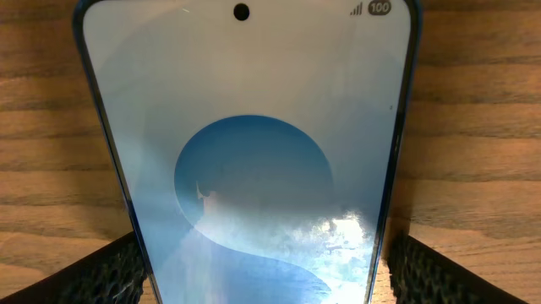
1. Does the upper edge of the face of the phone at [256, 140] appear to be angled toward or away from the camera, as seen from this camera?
Toward
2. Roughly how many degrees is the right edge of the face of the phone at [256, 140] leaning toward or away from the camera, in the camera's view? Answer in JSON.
{"direction": "toward", "degrees": 4}
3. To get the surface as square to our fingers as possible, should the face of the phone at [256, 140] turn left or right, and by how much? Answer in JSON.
{"turn": "none", "degrees": 0}
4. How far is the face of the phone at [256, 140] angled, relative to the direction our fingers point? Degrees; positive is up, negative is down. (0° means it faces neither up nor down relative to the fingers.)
0
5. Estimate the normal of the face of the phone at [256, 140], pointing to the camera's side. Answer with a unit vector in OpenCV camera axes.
[-0.02, 0.44, -0.90]
